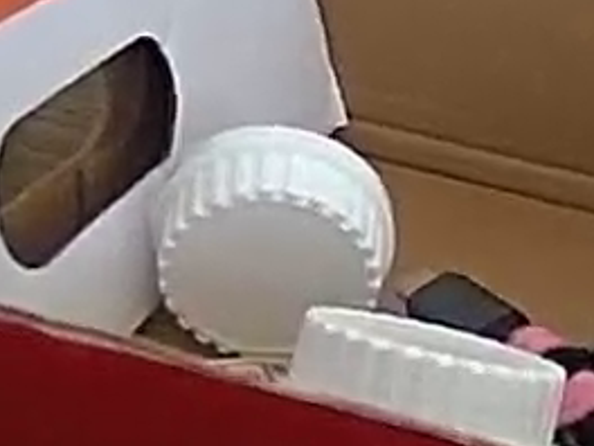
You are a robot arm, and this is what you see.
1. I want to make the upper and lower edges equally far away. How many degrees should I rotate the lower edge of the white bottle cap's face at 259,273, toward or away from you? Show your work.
Normal (right, down, forward): (-0.06, 0.45, -0.89)
Result: Turn it toward me by 28°
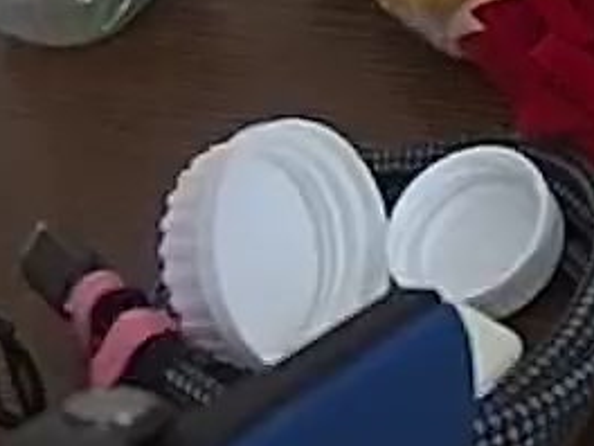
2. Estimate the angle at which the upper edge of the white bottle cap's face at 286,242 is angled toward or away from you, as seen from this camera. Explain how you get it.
Normal (right, down, forward): (0.64, -0.10, -0.77)
Result: Away from me by 7°
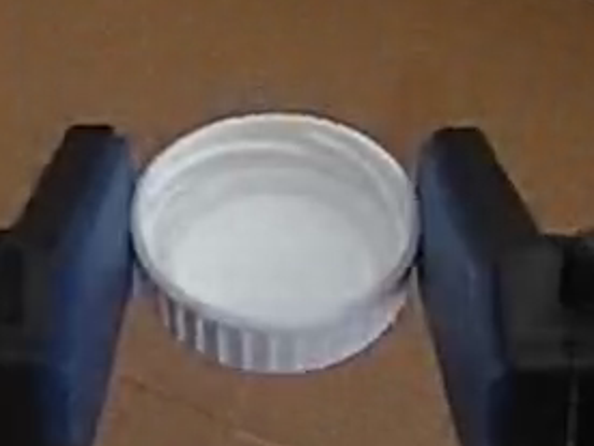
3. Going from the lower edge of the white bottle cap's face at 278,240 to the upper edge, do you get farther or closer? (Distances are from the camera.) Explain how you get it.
Normal (right, down, forward): (0.06, -0.52, -0.85)
Result: Farther
